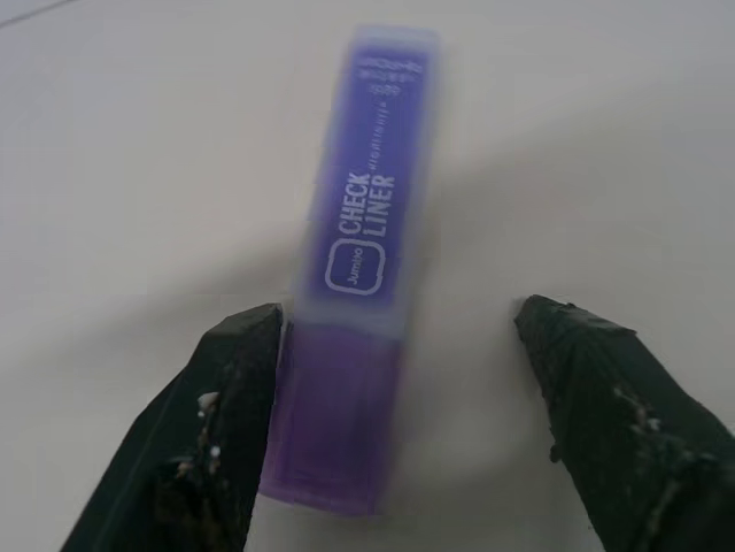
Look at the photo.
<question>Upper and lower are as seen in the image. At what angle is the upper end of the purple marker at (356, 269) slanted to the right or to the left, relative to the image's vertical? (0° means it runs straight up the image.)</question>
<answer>to the right by 8 deg</answer>
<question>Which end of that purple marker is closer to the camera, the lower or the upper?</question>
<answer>the lower end</answer>
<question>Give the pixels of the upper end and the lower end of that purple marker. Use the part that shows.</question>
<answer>(392, 25) and (321, 510)</answer>
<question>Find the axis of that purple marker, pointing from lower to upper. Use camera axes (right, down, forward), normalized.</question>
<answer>[0.13, -0.96, 0.23]</answer>
